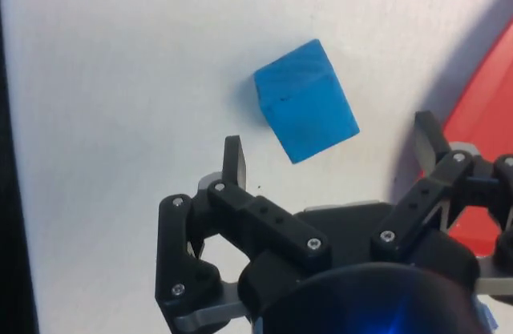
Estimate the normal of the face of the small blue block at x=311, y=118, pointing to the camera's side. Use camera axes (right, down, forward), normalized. (0.08, 0.59, -0.80)
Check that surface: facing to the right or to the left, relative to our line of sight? Right.
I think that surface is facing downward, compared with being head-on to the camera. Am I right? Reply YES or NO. YES
